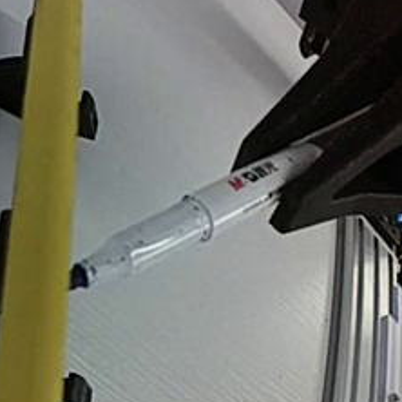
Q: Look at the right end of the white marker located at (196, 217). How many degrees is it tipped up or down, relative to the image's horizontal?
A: Up by 29 degrees.
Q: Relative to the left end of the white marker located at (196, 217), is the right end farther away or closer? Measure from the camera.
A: Farther away.
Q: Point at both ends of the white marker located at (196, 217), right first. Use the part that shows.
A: (319, 148) and (71, 283)
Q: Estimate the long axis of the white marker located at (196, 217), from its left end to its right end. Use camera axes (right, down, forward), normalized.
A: (0.71, -0.37, 0.60)
